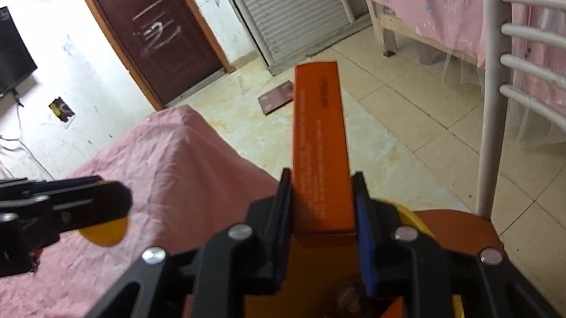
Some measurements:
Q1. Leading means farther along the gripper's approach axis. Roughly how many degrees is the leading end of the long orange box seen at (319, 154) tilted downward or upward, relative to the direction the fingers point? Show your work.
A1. Ends: upper (312, 62); lower (325, 245)
Axis, lower to upper (right, down, forward): x=0.01, y=-0.87, z=0.50
Fingers: x=0.13, y=-0.41, z=0.90
Result: upward by 36 degrees

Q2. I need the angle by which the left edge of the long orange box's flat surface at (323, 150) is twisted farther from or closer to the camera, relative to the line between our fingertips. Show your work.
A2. Normal (right, down, forward): x=-0.20, y=-0.49, z=-0.85
Line between the fingertips: x=0.99, y=0.01, z=-0.13
Result: farther from the camera by 5 degrees

